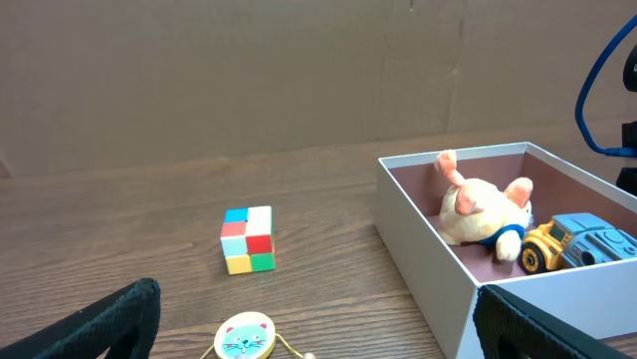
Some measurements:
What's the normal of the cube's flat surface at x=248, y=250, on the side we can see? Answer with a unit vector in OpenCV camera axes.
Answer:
x=0.11, y=0.52, z=-0.85
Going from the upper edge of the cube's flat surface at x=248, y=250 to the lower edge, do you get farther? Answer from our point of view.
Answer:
Yes.
